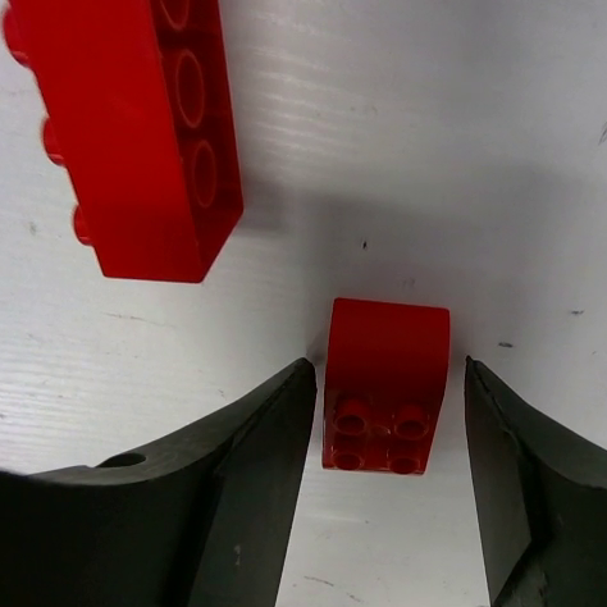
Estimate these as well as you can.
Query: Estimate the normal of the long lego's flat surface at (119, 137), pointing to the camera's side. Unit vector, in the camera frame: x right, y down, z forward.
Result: (-0.12, 0.59, -0.80)
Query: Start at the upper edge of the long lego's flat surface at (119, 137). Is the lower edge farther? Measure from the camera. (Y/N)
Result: Y
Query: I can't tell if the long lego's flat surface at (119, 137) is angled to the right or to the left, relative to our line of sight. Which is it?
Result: To the left
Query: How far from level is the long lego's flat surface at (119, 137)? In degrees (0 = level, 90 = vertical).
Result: 2°
